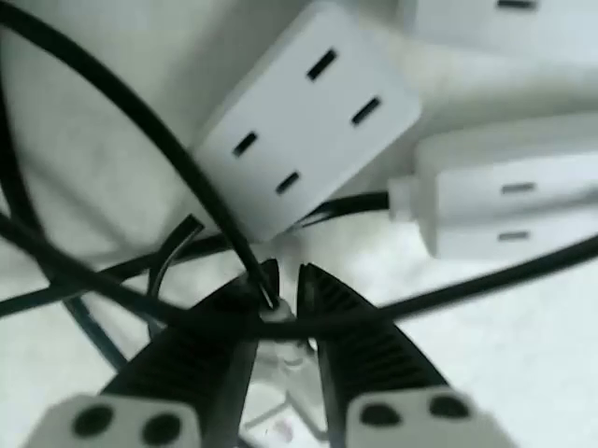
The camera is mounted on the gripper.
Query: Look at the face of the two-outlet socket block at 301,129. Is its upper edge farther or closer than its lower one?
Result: closer
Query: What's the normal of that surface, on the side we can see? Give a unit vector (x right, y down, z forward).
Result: [-0.09, 0.43, -0.90]
